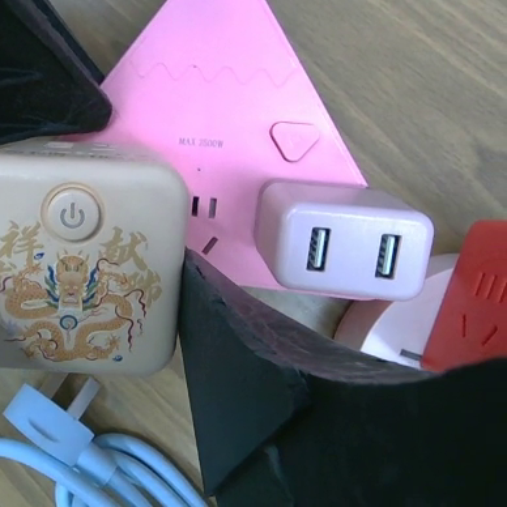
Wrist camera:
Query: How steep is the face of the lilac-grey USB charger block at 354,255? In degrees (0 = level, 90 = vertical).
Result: 5°
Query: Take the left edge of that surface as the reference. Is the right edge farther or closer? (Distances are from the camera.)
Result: Farther
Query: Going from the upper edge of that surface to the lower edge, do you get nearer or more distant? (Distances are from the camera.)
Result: More distant
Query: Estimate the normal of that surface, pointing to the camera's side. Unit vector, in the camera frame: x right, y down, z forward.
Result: [0.11, 0.16, -0.98]
